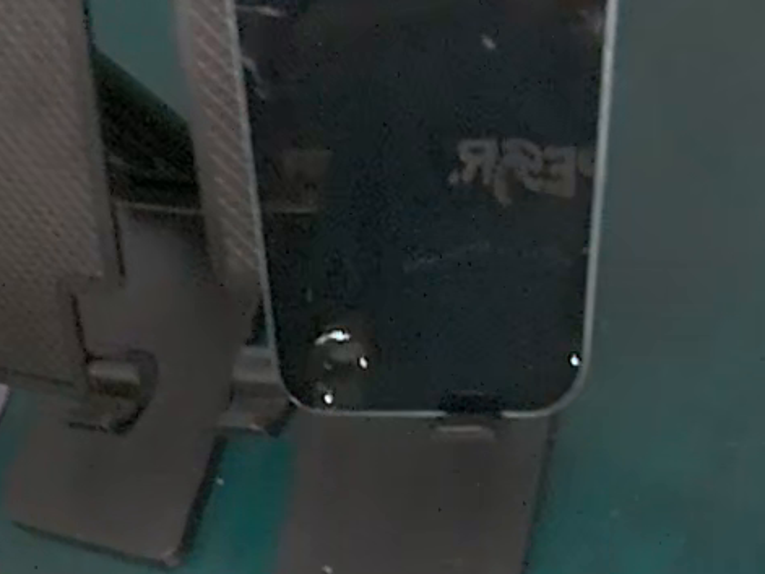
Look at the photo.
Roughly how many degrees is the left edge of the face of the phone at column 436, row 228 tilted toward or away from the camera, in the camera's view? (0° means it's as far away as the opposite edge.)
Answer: 15° away
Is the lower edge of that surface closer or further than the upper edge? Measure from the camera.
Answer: further
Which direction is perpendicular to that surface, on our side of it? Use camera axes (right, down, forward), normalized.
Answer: (-0.27, 0.41, -0.87)
